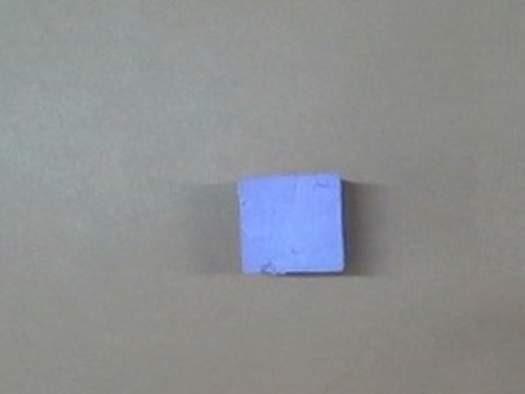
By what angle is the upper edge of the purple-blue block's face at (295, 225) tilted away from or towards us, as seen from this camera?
away by 3°
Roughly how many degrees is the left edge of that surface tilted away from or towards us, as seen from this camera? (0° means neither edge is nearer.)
0°
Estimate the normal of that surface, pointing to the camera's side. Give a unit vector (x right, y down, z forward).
[-0.03, -0.08, -1.00]
